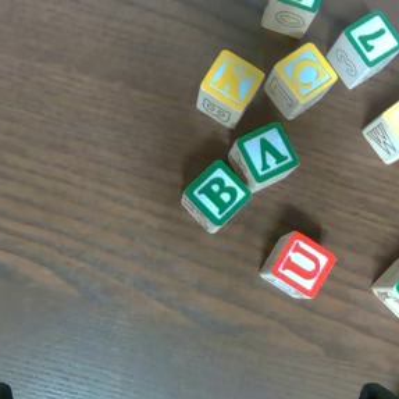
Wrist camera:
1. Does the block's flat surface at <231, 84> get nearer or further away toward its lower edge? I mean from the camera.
nearer
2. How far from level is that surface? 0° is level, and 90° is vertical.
2 deg
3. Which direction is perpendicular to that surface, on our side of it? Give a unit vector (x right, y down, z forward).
x=0.08, y=-0.17, z=-0.98
